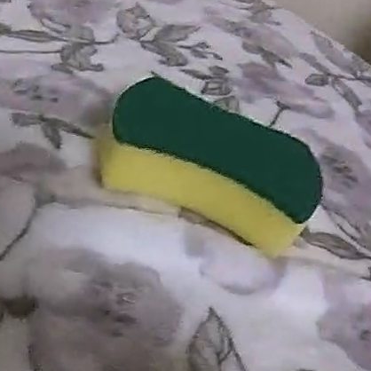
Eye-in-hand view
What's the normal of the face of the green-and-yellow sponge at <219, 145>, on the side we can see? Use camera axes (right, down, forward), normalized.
[0.34, -0.73, -0.60]
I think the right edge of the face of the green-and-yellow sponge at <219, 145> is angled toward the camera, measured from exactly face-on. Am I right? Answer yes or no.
No
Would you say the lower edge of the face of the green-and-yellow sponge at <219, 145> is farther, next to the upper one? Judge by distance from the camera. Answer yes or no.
No
